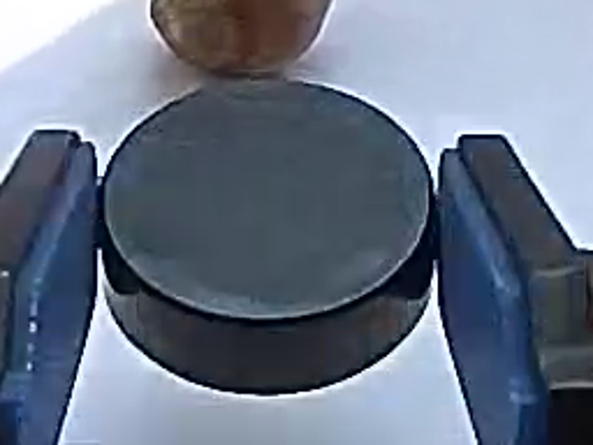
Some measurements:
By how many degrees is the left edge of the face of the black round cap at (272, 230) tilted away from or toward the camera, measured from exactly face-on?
0 degrees.
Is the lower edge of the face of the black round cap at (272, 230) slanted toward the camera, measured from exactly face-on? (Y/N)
Y
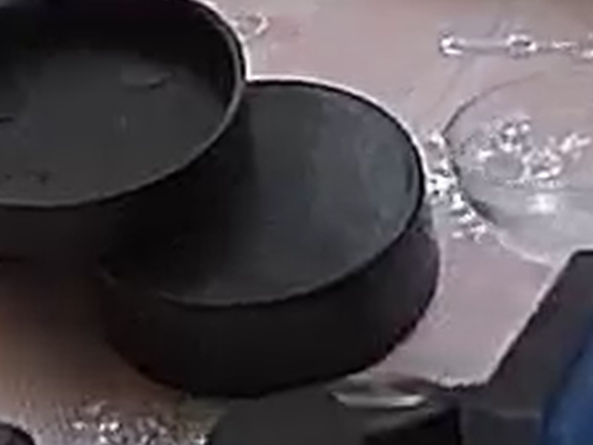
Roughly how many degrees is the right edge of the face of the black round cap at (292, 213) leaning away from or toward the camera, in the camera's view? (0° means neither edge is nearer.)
Toward by 6 degrees.
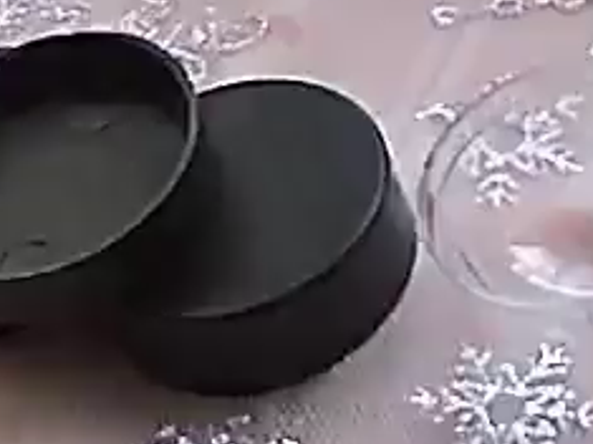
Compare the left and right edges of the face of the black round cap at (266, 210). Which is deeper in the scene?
Left.
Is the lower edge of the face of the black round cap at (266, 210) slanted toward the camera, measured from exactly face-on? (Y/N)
Y
